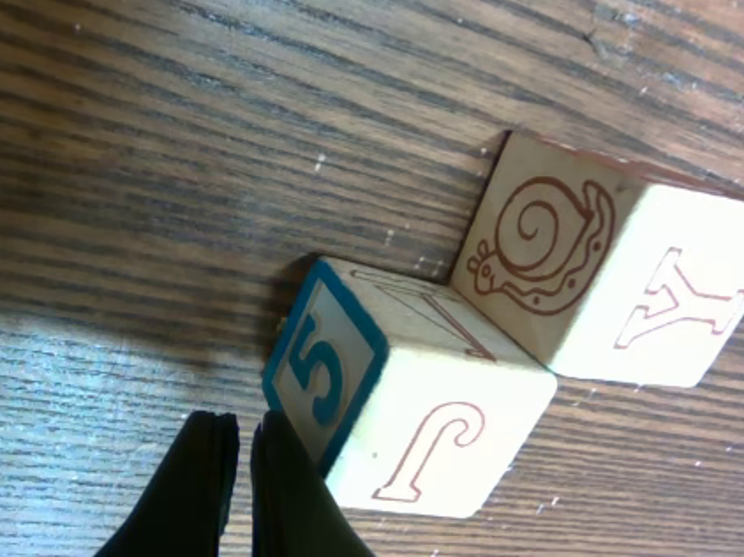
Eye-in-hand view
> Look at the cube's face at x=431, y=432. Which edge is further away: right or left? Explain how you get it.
Normal (right, down, forward): [0.43, 0.44, -0.79]
Result: Right
